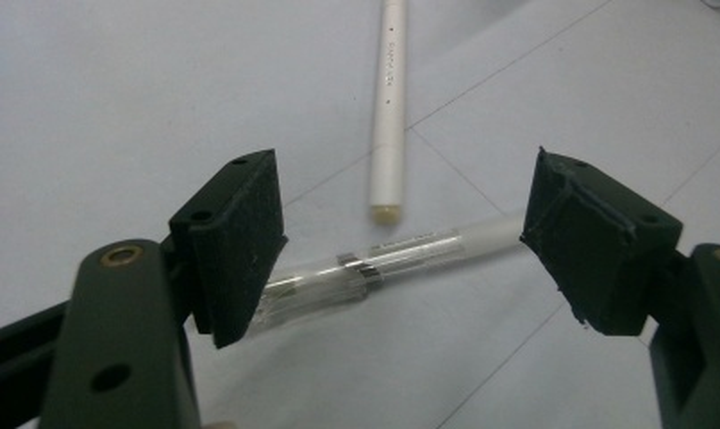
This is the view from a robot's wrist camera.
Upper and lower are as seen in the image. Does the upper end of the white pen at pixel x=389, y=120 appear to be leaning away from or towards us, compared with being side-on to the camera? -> Away
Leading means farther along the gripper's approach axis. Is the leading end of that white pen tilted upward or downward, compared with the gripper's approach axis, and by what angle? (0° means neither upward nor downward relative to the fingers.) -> Up by 41 deg
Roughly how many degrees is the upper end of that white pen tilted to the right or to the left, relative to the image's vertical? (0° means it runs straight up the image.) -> Right by 3 deg
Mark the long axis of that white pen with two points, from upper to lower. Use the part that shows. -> x=396, y=0 and x=383, y=226
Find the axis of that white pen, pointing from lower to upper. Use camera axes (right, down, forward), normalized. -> (0.08, -0.85, 0.52)
